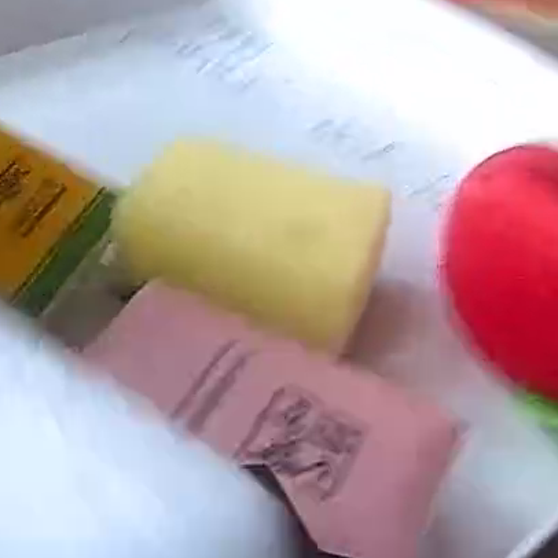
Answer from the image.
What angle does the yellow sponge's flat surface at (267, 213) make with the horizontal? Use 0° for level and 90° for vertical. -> 7°
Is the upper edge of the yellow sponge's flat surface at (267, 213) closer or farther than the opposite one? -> farther
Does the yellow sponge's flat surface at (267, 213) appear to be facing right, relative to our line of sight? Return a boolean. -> true
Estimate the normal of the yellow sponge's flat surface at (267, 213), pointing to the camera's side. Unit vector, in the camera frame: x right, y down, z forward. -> x=0.12, y=-0.66, z=-0.74
